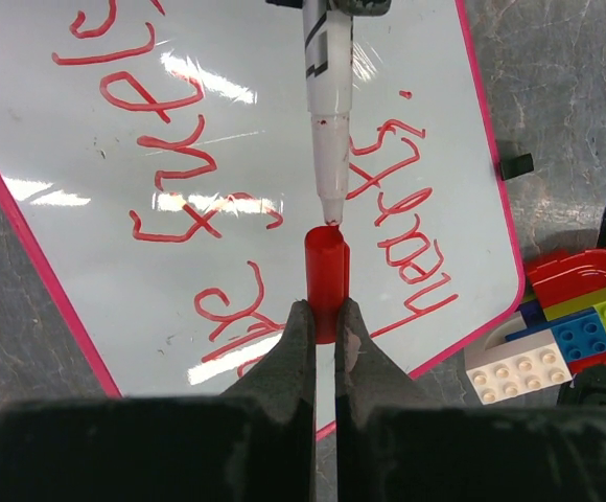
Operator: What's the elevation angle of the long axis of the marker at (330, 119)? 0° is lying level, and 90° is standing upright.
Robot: 16 degrees
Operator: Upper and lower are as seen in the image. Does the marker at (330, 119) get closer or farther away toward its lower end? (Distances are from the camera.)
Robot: farther away
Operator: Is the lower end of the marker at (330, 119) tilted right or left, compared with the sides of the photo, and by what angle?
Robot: 1 degree right
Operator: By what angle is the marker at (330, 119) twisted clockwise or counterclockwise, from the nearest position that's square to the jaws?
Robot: 1 degree counterclockwise
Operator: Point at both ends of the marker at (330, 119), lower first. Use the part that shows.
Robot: (332, 224) and (326, 0)
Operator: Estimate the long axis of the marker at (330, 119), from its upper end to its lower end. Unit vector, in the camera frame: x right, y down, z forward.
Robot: x=0.06, y=0.80, z=0.59
